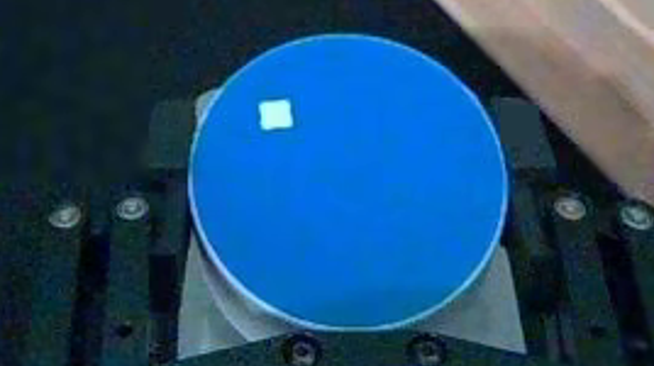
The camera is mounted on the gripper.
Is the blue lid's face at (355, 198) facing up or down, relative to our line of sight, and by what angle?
up by 28 degrees
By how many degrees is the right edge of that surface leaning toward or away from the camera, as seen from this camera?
0 degrees
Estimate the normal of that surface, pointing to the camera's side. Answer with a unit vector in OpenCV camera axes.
[-0.02, -0.48, -0.88]
